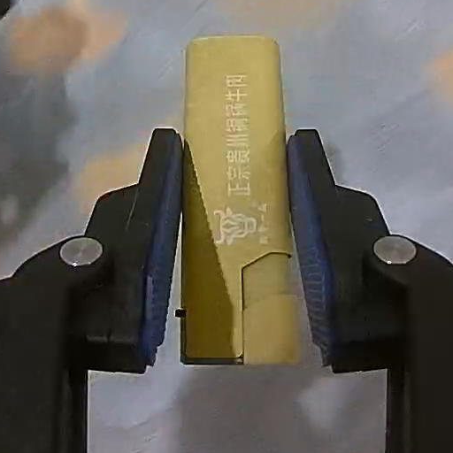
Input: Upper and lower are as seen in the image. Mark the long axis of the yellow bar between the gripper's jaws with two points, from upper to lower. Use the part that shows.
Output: (x=233, y=36) and (x=236, y=364)
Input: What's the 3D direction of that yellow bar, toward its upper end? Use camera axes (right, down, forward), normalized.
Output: (0.00, -0.96, 0.27)
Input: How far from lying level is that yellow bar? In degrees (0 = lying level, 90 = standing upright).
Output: 5°
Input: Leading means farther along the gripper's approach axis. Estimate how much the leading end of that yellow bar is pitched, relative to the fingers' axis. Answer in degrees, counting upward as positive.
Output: 36
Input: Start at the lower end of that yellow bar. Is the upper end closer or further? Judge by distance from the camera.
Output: further
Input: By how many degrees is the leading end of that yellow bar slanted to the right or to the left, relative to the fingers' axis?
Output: 0°
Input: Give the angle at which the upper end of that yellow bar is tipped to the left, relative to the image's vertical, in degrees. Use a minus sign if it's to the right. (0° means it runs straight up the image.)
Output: 1
